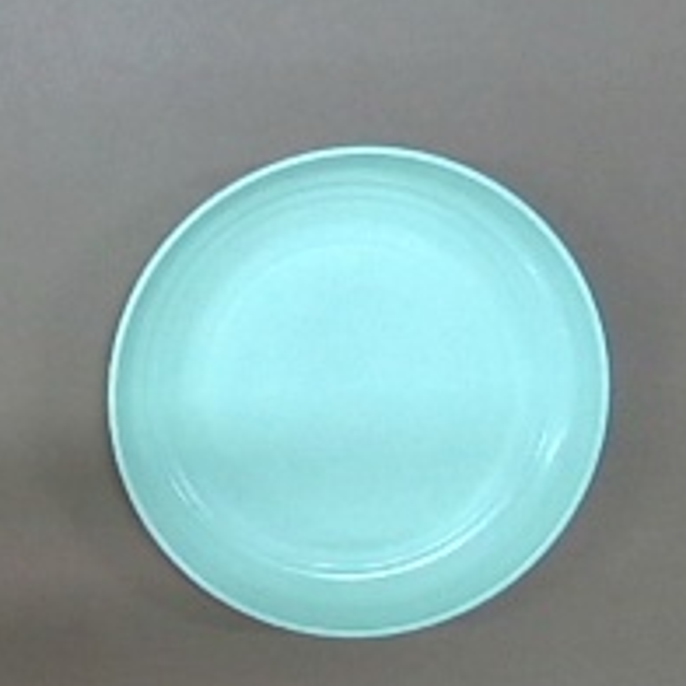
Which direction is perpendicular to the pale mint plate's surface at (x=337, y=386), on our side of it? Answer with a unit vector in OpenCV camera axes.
[0.16, 0.13, -0.98]

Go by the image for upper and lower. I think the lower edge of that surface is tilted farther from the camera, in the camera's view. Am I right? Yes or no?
Yes

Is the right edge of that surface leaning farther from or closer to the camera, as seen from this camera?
Farther

